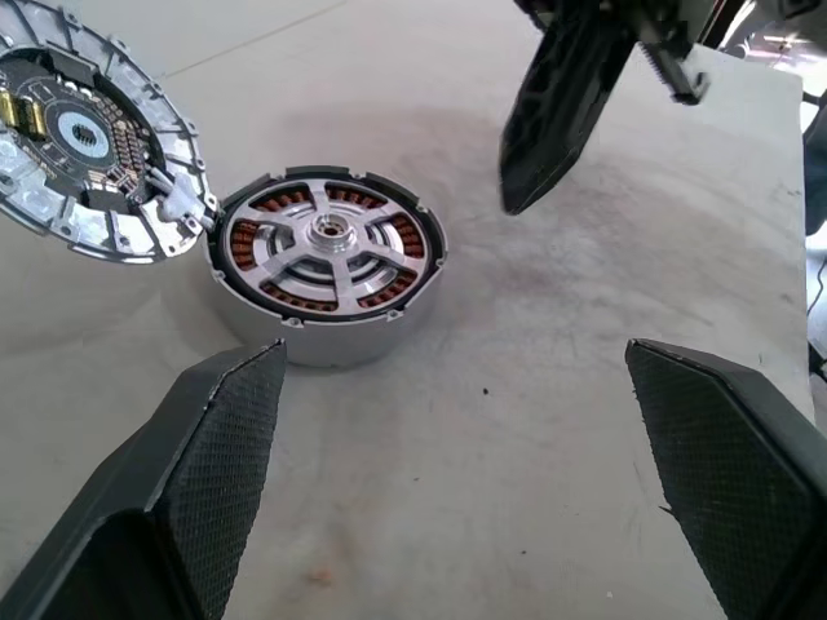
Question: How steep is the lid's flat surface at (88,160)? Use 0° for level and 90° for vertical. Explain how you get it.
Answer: Normal (right, down, forward): [0.90, -0.29, -0.33]
Up: [0.16, -0.65, -0.75]
Result: 55°

